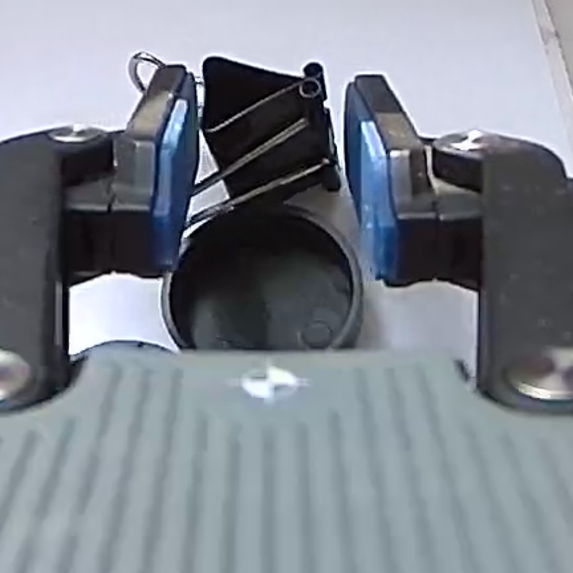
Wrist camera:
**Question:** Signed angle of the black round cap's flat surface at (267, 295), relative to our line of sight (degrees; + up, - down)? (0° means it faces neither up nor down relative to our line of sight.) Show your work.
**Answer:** Normal (right, down, forward): x=-0.10, y=-0.31, z=-0.94
Result: 18

